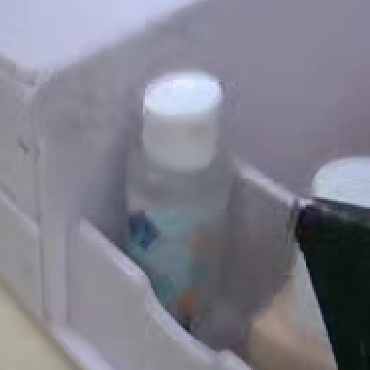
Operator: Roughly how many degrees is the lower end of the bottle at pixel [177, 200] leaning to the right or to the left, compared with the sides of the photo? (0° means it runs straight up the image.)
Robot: 1° to the right
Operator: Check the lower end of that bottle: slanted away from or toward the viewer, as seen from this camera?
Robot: Away from the viewer
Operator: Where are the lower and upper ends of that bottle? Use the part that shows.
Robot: [178, 328] and [175, 73]
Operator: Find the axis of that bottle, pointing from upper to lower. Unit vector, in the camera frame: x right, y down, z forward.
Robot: [0.00, 0.81, 0.59]
